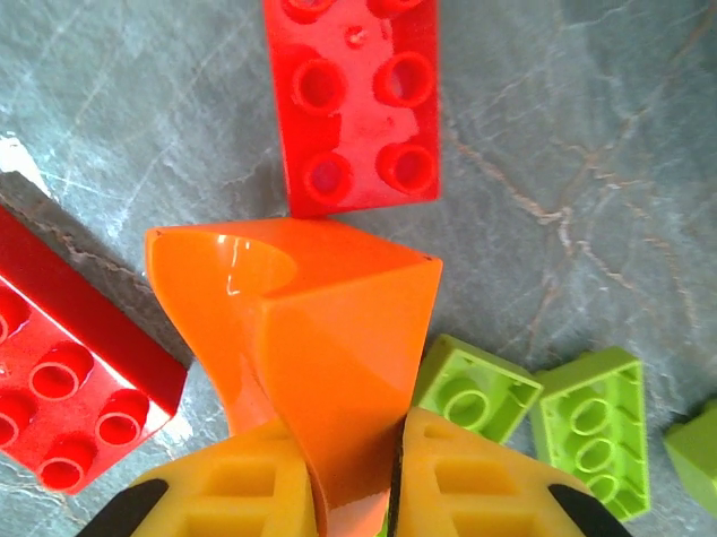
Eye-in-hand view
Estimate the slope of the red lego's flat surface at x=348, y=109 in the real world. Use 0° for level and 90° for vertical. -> 2°.
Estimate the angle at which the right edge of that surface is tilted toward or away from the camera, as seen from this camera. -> Away from the camera by 10°.
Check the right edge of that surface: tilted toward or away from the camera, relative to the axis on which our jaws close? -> Away from the camera.
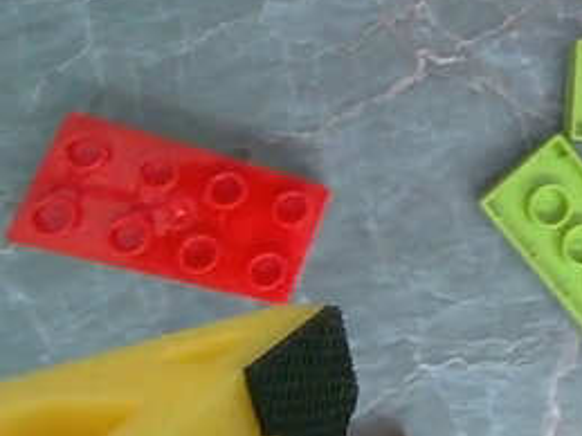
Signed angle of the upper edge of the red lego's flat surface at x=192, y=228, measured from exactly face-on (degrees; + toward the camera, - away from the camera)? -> 5
